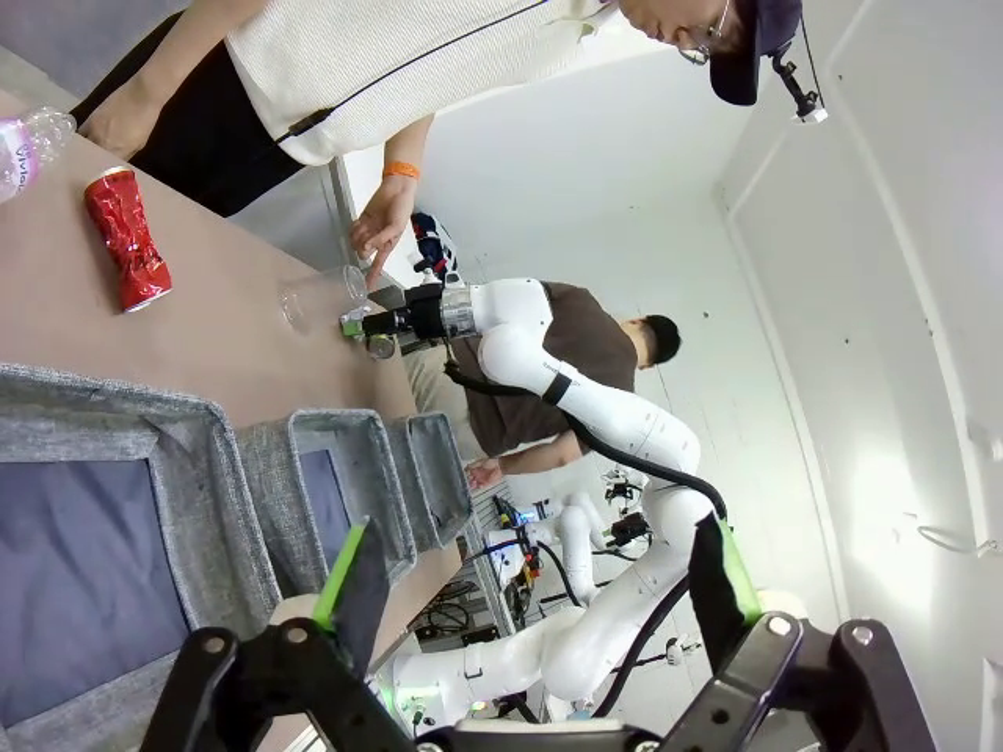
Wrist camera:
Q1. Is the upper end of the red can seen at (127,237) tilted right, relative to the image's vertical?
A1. No

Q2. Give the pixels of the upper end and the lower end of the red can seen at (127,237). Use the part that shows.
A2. (104,172) and (153,302)

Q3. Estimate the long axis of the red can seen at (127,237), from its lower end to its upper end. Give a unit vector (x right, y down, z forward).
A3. x=-0.38, y=-0.89, z=-0.25

